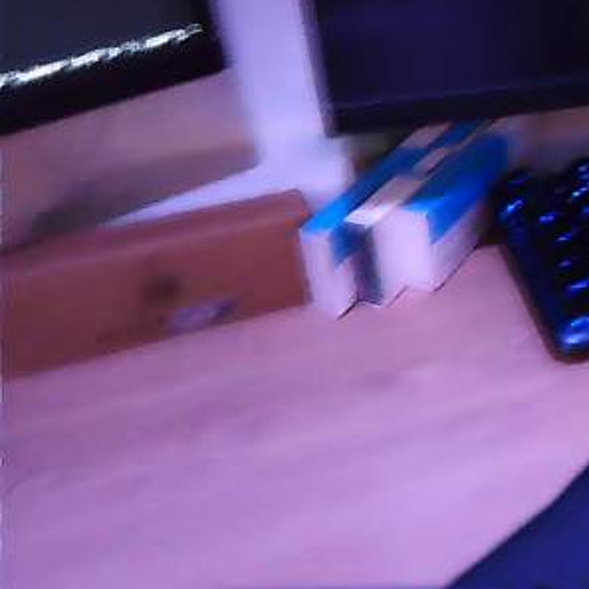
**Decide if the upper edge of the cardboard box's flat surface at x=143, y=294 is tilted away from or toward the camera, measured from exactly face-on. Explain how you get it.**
Normal (right, down, forward): (0.10, 0.54, -0.83)
Result: toward

